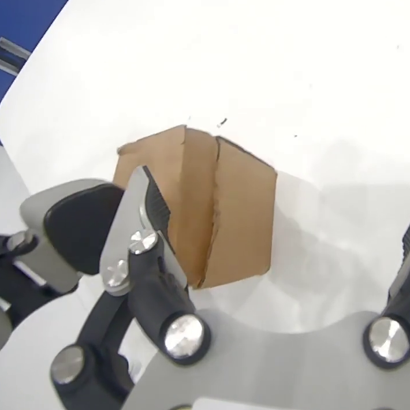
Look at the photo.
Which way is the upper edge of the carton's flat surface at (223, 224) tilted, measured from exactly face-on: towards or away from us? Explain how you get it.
Normal (right, down, forward): (0.70, 0.07, -0.71)
Result: towards

